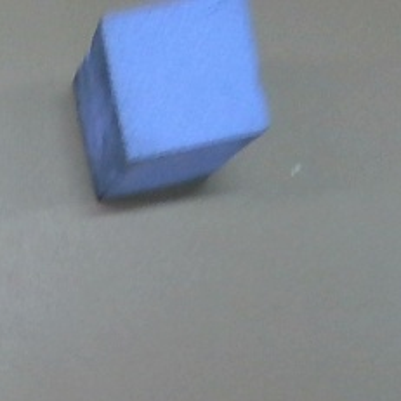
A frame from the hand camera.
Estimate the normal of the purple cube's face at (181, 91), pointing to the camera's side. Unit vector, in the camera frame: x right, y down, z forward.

(0.28, -0.20, -0.94)

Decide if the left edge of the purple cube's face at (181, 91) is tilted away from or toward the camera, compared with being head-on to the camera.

toward

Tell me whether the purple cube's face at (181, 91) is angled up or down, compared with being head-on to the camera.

up

